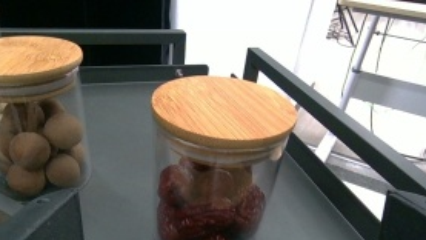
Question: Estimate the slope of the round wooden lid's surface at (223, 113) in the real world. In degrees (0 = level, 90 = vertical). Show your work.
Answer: Normal (right, down, forward): (0.10, -0.89, -0.45)
Up: (0.10, -0.89, -0.45)
Result: 0°.

